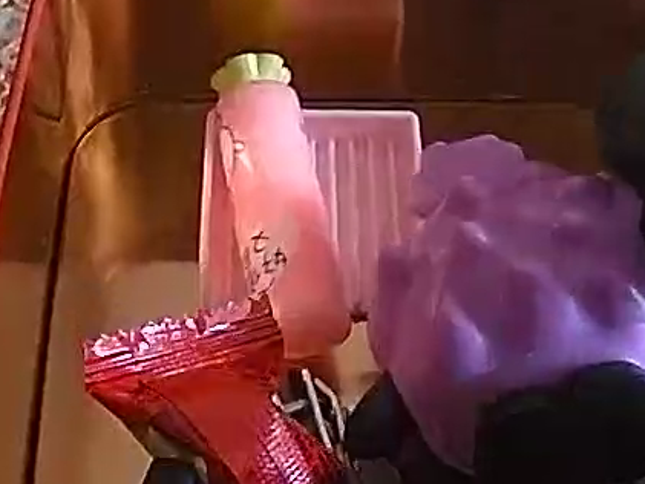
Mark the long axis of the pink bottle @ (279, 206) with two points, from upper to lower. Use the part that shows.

(241, 55) and (317, 357)

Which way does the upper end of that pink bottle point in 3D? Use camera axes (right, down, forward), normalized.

(-0.23, -0.84, 0.49)

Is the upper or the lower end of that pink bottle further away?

upper

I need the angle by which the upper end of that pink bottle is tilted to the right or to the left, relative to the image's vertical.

14 deg left

